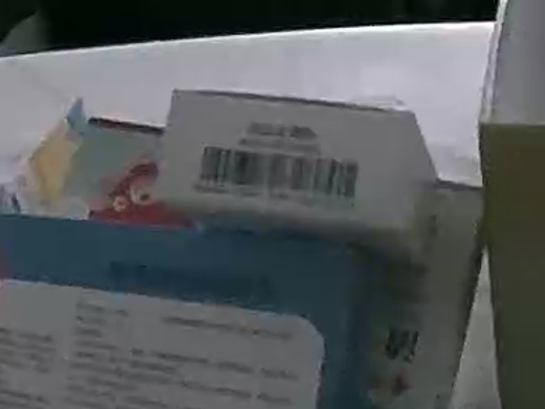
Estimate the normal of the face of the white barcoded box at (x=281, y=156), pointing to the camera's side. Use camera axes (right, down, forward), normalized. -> x=-0.23, y=-0.13, z=-0.96
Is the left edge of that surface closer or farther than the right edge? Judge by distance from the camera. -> farther
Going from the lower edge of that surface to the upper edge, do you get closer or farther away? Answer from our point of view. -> farther away
